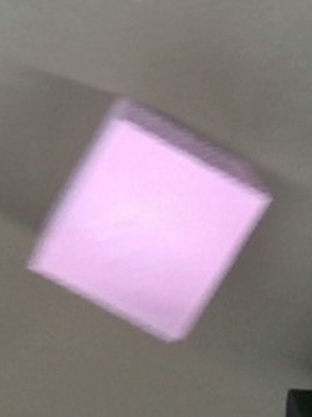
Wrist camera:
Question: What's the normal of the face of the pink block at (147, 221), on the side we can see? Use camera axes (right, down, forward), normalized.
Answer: x=0.05, y=0.29, z=-0.96

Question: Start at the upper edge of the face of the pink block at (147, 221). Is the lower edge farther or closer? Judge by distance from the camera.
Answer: Farther

